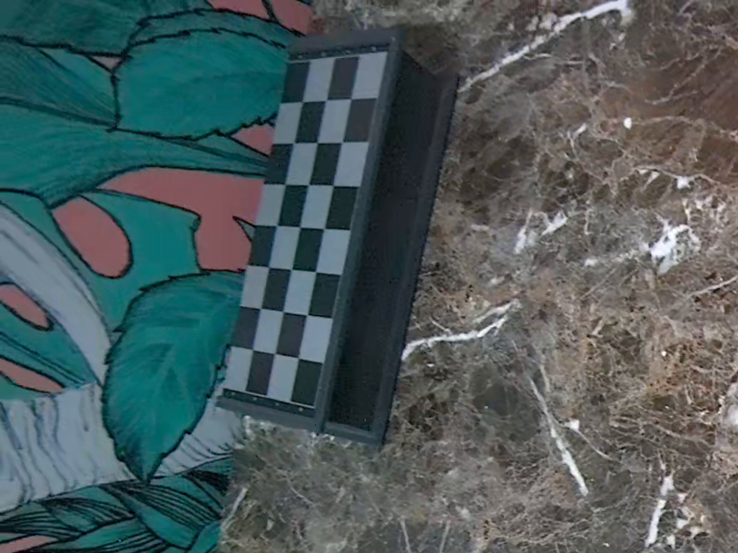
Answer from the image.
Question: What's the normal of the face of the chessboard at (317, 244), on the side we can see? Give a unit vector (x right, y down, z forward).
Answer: x=-0.83, y=-0.33, z=-0.46

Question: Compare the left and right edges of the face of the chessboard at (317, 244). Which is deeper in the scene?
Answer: left

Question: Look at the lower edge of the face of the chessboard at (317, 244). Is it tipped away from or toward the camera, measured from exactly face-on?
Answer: toward

